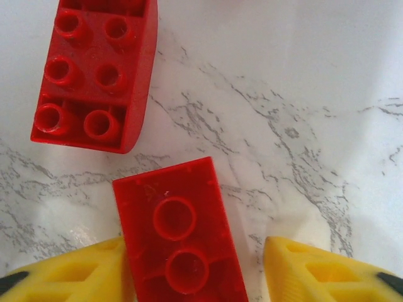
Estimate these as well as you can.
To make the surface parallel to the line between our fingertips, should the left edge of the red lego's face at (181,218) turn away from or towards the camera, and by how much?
0 deg
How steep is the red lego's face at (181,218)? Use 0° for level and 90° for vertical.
2 deg
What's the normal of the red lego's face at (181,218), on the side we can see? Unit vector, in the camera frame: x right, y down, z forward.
(-0.01, -0.08, -1.00)
